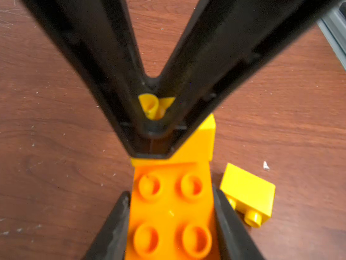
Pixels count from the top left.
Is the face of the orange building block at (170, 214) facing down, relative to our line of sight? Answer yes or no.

No.

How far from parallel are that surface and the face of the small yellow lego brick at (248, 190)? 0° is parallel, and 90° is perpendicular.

6°.

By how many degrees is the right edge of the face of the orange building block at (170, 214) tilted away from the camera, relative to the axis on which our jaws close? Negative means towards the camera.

-2

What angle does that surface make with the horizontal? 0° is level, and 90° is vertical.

3°.

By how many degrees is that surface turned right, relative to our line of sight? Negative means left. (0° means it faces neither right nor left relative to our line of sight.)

-3

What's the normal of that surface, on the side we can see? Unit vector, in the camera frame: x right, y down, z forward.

[-0.04, -0.56, -0.83]

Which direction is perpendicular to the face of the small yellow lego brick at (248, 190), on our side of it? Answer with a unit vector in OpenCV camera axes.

[0.06, -0.53, -0.85]

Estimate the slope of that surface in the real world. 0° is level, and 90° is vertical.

3°.

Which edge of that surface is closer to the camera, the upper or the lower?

Lower.

